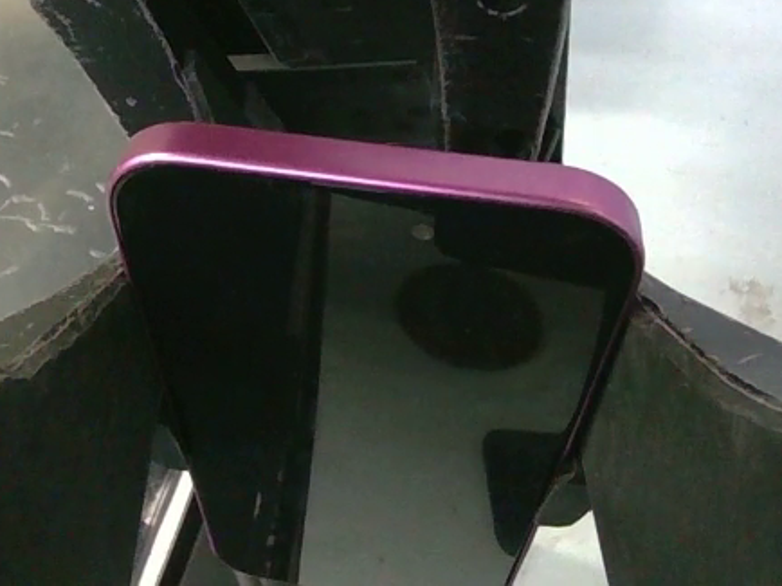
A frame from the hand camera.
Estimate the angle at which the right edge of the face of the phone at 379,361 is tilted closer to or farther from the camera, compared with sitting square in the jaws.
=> Closer by 8 degrees
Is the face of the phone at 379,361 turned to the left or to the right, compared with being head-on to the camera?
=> Left
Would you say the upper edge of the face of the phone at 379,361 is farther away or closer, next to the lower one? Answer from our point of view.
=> Closer
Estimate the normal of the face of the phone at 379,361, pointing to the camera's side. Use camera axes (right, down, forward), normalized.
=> x=-0.11, y=0.71, z=-0.69
